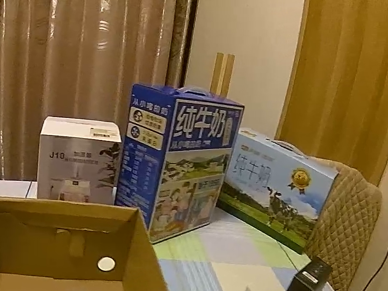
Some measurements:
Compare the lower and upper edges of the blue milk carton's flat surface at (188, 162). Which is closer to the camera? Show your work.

Normal (right, down, forward): x=0.77, y=0.33, z=-0.54
Result: upper

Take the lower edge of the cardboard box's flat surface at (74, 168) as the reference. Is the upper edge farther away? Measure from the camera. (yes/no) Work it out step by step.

Normal (right, down, forward): x=0.28, y=0.30, z=-0.91
Result: no

